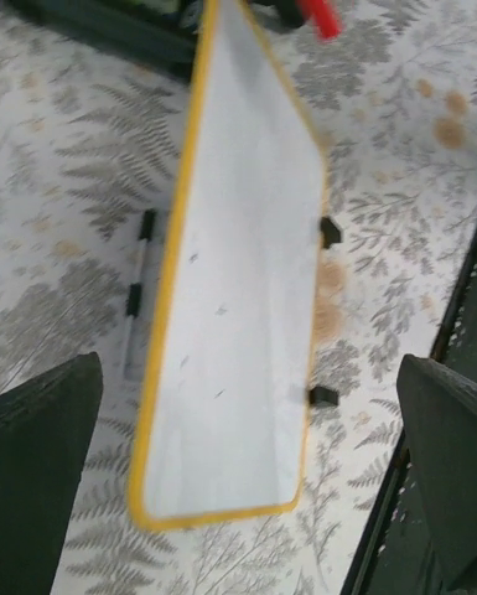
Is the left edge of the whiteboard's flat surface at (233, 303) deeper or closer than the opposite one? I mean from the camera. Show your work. Normal (right, down, forward): (0.90, -0.01, -0.44)
Result: closer
